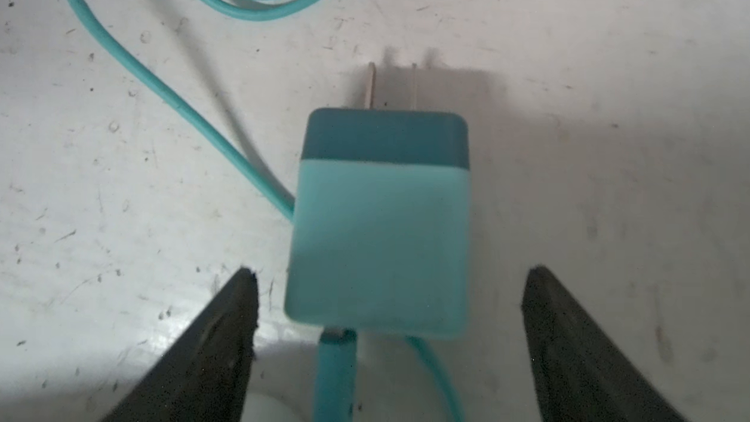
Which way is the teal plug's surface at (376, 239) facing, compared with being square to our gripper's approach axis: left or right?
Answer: left
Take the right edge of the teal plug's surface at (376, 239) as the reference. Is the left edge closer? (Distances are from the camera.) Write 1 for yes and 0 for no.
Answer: 0
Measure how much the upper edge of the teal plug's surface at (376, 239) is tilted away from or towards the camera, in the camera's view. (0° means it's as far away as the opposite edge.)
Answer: 6° towards the camera
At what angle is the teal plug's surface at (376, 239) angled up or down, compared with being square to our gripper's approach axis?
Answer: 43° up
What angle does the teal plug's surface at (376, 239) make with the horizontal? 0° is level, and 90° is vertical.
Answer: 6°
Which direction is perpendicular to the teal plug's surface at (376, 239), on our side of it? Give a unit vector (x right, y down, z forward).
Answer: (-0.15, 0.05, -0.99)
